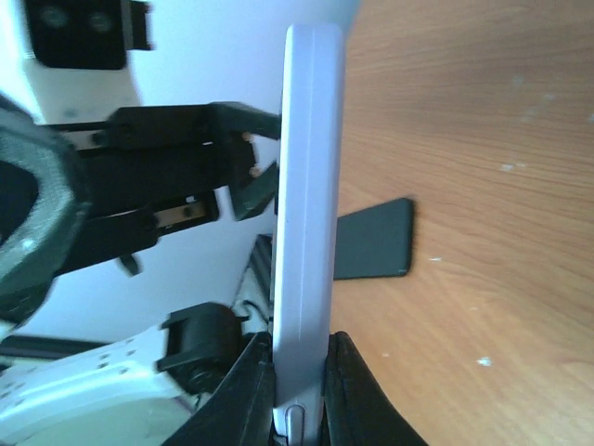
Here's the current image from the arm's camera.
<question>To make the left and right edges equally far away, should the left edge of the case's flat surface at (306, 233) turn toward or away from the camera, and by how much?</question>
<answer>turn it away from the camera by 1 degree</answer>
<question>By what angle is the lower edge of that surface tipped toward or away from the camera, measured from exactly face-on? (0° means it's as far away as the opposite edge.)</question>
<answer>away from the camera by 7 degrees</answer>
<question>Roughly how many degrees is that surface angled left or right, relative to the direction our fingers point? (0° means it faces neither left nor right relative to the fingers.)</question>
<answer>right by 1 degree</answer>
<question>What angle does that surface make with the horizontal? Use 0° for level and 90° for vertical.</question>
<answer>68 degrees</answer>
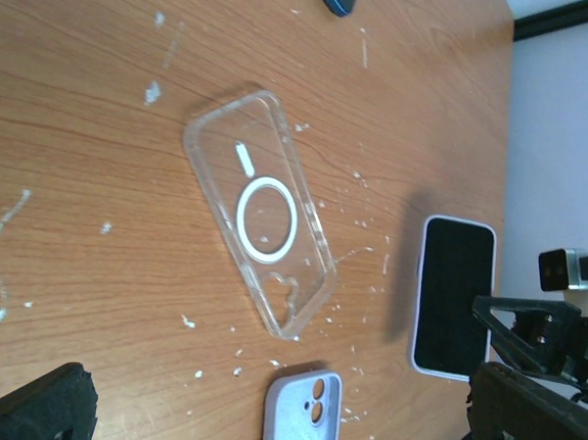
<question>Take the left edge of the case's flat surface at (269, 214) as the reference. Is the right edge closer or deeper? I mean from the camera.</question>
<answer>deeper</answer>
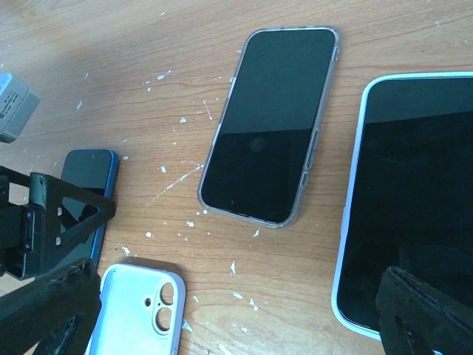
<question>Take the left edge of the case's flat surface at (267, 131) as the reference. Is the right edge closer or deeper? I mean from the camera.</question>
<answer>closer</answer>
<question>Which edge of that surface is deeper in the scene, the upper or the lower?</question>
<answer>the upper edge</answer>
